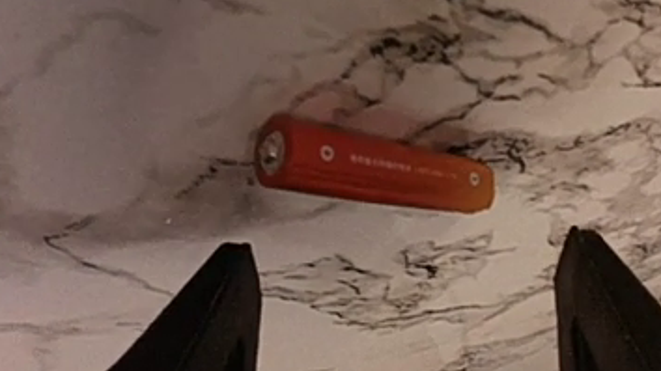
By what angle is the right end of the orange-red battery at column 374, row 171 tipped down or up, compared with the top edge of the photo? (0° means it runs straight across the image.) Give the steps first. Ends: right column 494, row 192; left column 255, row 144
Result: 11° down
